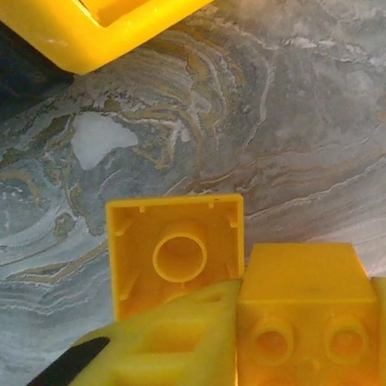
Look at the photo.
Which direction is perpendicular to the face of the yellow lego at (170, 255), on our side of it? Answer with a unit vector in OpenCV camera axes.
[-0.11, 0.21, -0.97]
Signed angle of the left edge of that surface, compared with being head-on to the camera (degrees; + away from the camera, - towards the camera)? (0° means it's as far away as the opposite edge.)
9
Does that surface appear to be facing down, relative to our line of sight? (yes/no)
yes
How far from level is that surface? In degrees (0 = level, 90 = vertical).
6 deg
